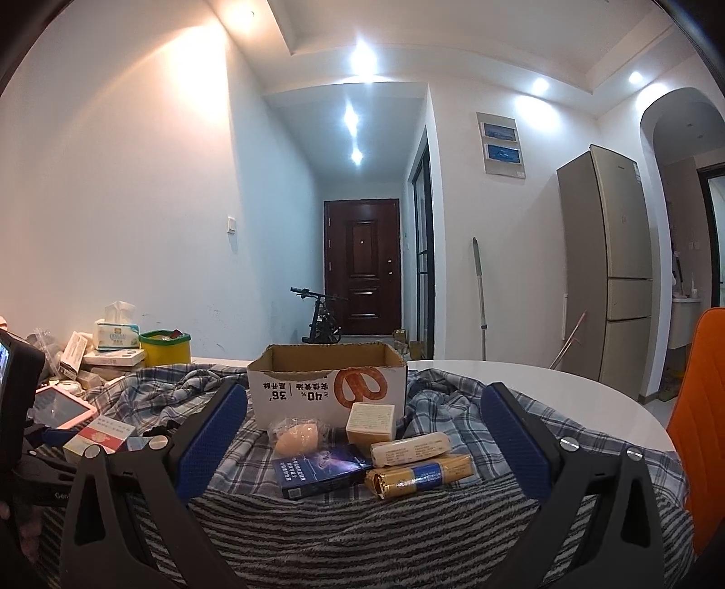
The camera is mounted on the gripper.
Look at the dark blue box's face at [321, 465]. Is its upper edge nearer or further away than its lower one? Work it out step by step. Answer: Normal (right, down, forward): (-0.02, -1.00, -0.05)
Result: further away
